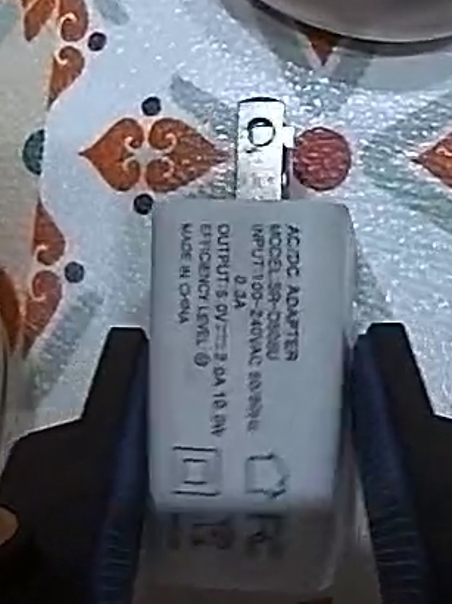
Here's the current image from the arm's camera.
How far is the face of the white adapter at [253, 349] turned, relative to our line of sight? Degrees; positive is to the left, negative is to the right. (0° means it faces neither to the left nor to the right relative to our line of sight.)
1

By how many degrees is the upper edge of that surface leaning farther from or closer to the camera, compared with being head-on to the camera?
4° closer to the camera.

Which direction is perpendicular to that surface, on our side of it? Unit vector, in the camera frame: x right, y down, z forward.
[-0.05, 0.01, -1.00]

